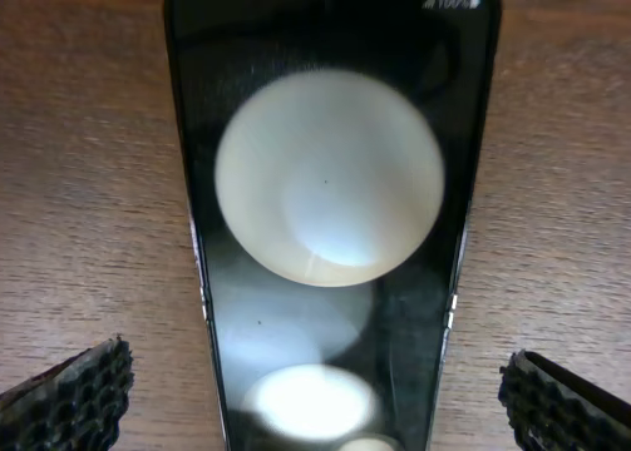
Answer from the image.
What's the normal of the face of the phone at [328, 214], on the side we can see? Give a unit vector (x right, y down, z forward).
(-0.06, 0.40, -0.91)
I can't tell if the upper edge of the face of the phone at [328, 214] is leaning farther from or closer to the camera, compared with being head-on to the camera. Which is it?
closer to the camera
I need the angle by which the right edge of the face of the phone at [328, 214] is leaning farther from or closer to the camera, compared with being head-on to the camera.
closer to the camera by 2 deg
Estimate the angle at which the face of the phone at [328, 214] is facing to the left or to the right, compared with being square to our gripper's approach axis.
to the left by 2 deg
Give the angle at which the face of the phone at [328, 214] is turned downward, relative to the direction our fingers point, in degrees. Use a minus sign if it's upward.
-2
